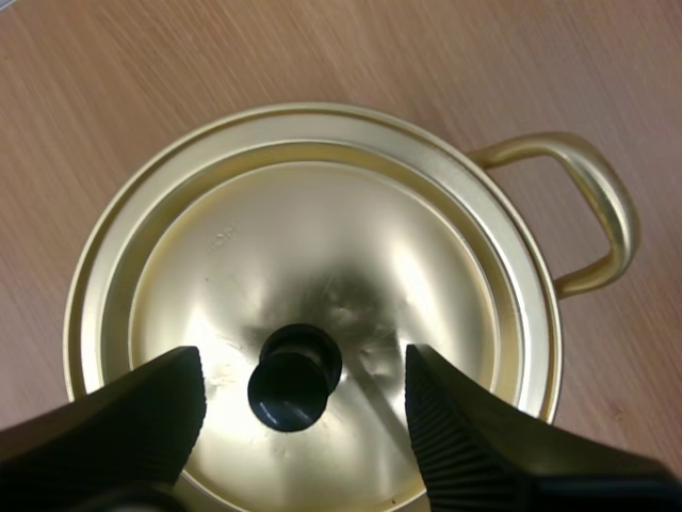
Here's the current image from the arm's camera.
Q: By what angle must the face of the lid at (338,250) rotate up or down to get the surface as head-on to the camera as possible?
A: turn it 3 deg up
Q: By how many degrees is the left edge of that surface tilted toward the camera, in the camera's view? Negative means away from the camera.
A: -3
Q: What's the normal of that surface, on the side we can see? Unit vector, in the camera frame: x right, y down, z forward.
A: [-0.05, 0.06, -1.00]
